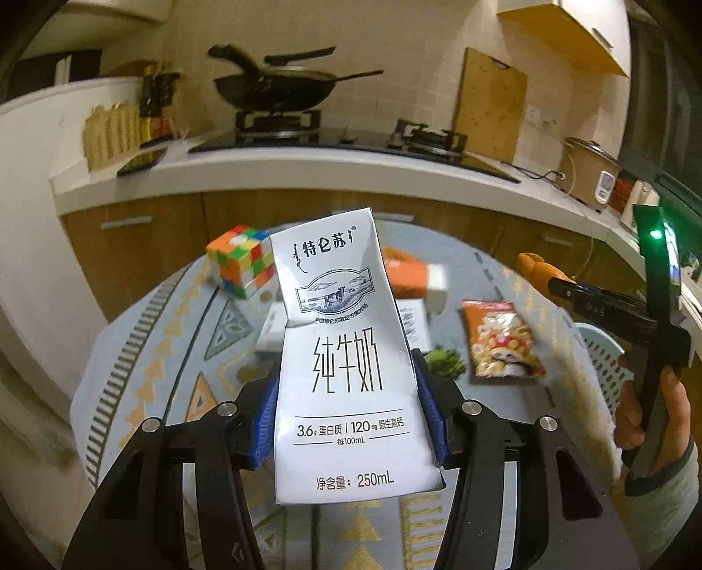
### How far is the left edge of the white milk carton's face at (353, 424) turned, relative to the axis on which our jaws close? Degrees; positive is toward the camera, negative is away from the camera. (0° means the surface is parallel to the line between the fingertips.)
-3

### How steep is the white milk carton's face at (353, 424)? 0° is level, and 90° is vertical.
8 deg

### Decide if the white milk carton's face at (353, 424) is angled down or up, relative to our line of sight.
up

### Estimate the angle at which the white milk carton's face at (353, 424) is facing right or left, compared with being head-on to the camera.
2 deg left

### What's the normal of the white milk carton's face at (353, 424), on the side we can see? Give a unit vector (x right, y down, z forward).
[-0.05, -0.78, -0.62]

